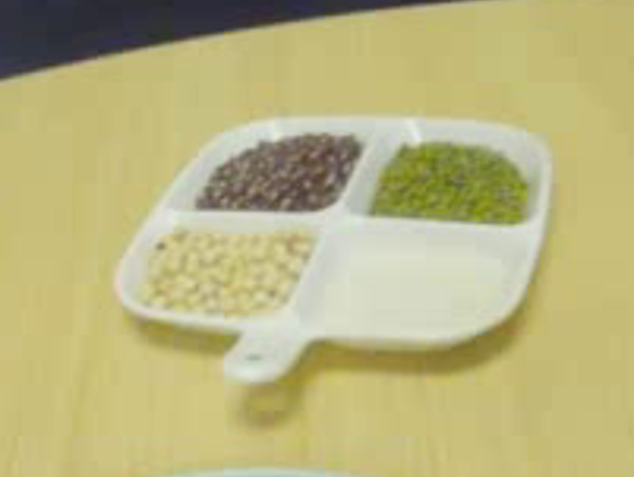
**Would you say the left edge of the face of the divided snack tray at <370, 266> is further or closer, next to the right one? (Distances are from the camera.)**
Further

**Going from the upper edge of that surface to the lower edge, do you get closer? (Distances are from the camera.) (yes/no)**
Yes

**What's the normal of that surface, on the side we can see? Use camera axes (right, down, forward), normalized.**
(-0.14, -0.81, -0.57)

